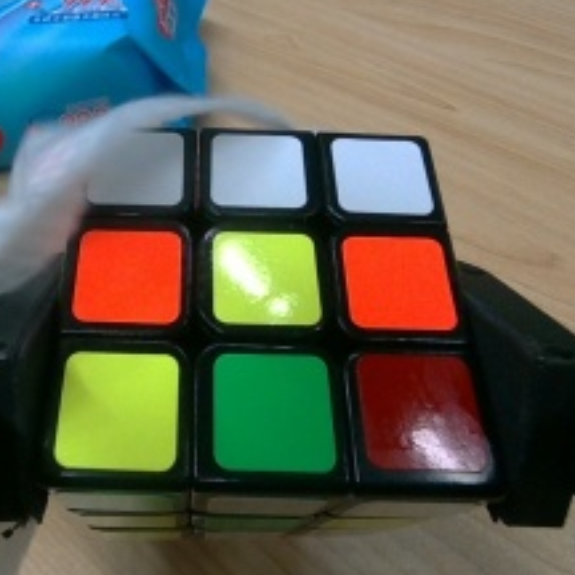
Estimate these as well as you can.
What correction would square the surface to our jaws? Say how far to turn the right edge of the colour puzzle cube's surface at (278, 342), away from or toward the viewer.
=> turn it 1° away from the viewer
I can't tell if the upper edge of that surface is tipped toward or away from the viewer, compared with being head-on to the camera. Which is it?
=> away from the viewer
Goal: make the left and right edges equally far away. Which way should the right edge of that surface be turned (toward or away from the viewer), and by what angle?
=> turn it 8° toward the viewer
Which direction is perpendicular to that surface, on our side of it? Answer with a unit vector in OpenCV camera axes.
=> [0.14, -0.47, -0.87]
